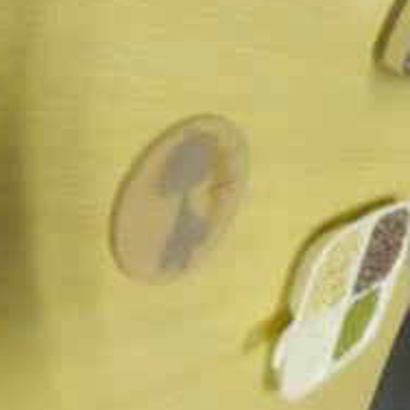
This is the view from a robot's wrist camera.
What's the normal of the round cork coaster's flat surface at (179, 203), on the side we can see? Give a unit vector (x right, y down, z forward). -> (0.74, 0.42, -0.52)
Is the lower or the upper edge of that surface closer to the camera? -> upper
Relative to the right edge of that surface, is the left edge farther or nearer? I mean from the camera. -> nearer
